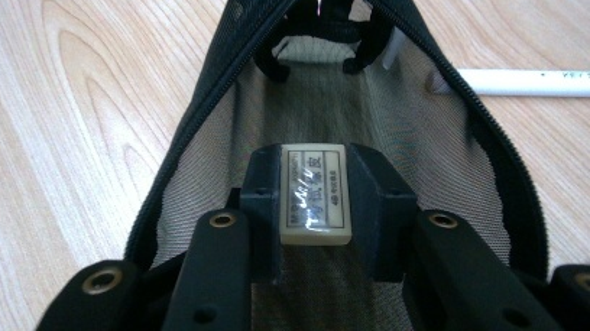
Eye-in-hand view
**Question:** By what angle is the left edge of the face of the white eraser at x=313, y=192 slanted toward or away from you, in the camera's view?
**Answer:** Toward by 8°

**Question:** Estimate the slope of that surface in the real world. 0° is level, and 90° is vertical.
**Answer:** 17°

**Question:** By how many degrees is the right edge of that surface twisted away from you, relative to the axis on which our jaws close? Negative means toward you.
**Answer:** 2

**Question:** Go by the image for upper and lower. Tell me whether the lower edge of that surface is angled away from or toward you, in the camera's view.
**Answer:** Toward

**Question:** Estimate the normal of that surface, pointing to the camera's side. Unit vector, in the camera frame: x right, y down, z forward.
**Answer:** (0.07, -0.52, -0.85)

